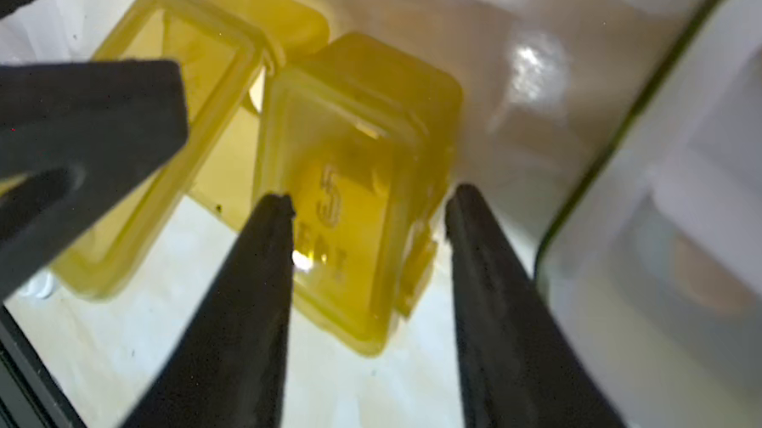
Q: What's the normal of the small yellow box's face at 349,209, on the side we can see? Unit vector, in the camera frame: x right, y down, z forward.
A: [-0.41, 0.44, -0.80]
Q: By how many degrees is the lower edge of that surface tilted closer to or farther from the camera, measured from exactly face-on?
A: Farther from the camera by 29°.
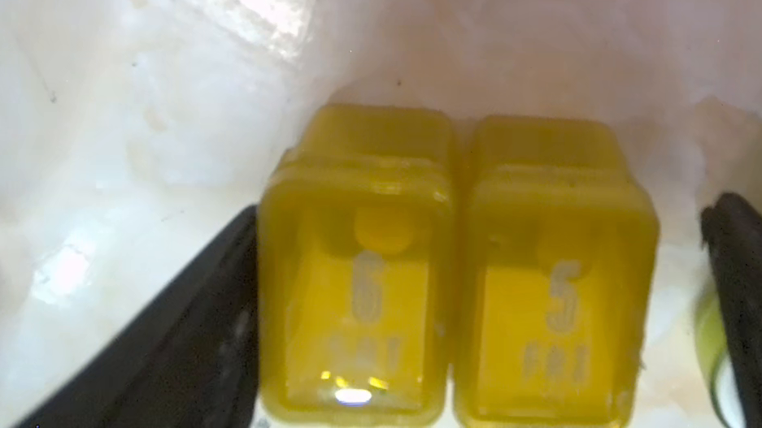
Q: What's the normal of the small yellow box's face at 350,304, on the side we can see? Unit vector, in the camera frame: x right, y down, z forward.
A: [-0.16, 0.50, -0.85]
